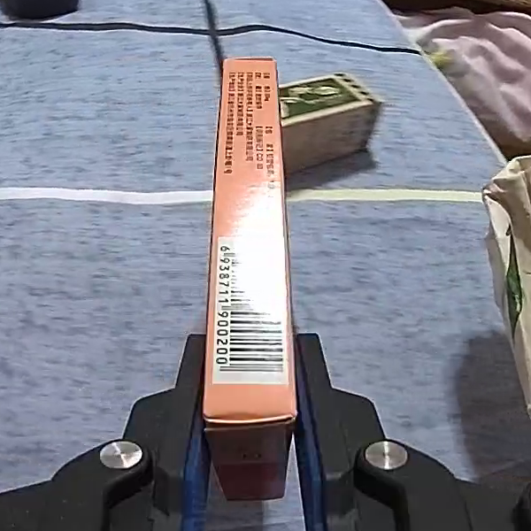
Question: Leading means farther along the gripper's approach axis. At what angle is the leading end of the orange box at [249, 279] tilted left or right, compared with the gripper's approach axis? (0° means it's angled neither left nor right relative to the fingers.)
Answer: 0 deg

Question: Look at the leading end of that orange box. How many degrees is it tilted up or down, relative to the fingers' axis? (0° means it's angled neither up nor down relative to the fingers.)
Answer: Up by 35 deg

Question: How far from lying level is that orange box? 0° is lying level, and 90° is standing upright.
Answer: 5 deg

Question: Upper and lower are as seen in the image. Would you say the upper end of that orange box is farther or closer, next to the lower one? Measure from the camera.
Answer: Farther

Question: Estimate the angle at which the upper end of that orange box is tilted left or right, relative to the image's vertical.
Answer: 0 deg

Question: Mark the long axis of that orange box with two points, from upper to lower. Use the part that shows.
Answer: [249, 58] and [251, 499]

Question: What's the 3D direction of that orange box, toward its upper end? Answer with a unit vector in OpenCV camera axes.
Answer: x=-0.02, y=-0.83, z=0.56

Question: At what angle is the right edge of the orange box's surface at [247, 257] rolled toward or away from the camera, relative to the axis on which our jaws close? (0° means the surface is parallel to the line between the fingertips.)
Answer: Toward by 1 deg

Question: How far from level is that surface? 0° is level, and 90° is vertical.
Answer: 11 deg

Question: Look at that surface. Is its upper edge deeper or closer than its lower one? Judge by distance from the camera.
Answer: Deeper

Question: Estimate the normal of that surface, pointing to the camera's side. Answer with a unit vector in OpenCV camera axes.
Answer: x=0.02, y=-0.59, z=-0.81

